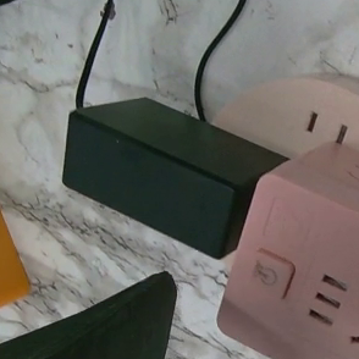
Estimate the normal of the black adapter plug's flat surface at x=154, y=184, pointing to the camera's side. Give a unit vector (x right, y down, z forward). x=-0.55, y=0.19, z=-0.82
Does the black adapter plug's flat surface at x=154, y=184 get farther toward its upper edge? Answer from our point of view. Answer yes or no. No.
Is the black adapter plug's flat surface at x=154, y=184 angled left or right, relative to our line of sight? Left.
